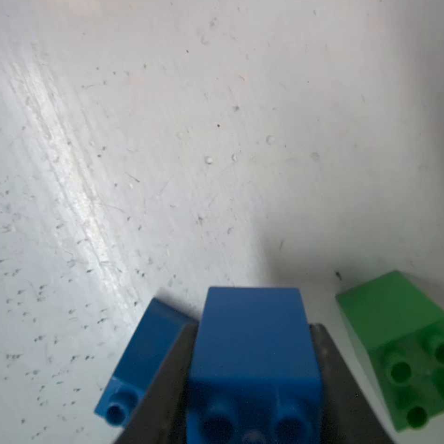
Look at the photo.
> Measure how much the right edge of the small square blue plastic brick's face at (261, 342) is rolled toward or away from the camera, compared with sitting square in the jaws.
toward by 1 degree
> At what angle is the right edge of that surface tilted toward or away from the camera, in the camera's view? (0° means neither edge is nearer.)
0 degrees
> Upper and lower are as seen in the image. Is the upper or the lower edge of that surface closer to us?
lower
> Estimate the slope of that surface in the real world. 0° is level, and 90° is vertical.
86 degrees
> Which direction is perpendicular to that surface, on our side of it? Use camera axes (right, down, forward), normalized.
(-0.03, -0.95, -0.31)
